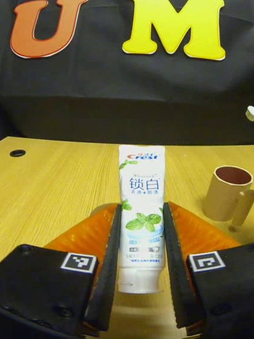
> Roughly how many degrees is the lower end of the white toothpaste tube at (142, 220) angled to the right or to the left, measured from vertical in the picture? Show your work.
Ends: lower (140, 293); upper (144, 145)
Result: To the left by 2°
